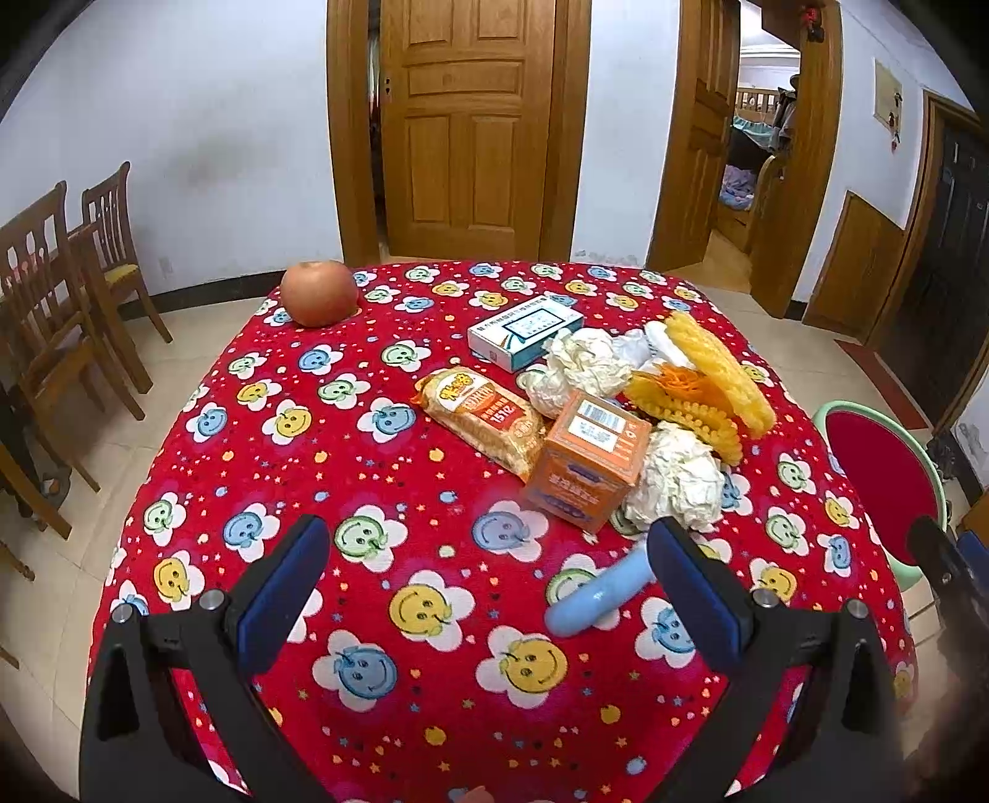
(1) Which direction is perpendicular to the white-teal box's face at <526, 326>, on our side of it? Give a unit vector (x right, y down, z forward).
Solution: (0.00, -0.73, -0.69)
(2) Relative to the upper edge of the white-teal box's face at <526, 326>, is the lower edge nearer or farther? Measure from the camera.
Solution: nearer
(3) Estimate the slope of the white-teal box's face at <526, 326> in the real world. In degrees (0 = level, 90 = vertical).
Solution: 2°
